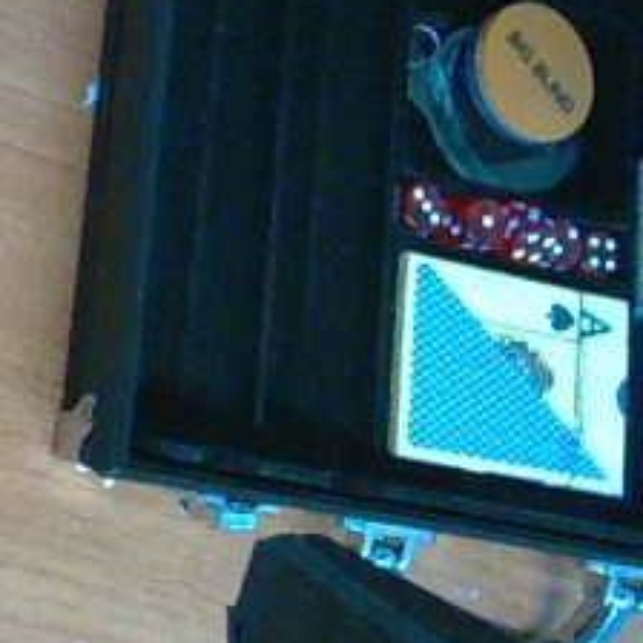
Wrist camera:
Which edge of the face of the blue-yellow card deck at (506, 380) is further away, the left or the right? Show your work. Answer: Normal (right, down, forward): x=0.68, y=-0.04, z=-0.73
Result: the right edge
